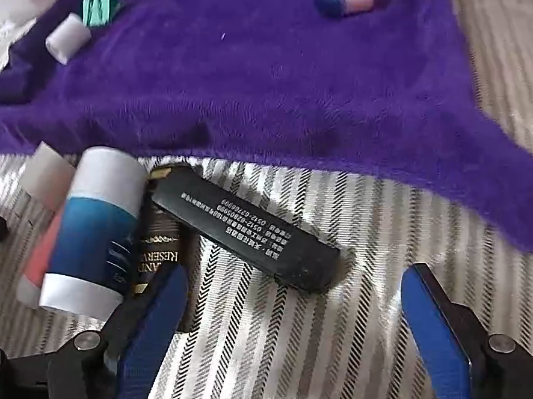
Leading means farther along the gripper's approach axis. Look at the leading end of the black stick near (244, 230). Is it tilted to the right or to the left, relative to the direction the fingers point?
to the left

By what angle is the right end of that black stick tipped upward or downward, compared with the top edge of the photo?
31 deg downward

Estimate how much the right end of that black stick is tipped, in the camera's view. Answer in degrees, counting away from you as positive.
-21

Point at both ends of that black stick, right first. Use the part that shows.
(338, 285) and (152, 171)

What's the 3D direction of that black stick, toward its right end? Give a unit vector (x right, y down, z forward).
x=0.82, y=0.46, z=-0.32

